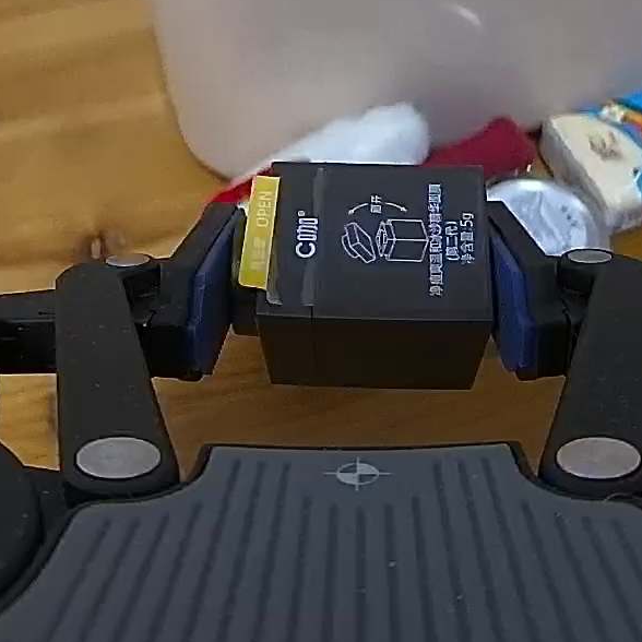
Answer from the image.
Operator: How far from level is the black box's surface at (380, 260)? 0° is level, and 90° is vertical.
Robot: 9 degrees
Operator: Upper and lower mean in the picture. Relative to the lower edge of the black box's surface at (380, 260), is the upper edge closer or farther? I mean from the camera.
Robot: Farther
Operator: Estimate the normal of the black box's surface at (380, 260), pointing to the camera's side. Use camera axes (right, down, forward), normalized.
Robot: [-0.05, -0.41, -0.91]
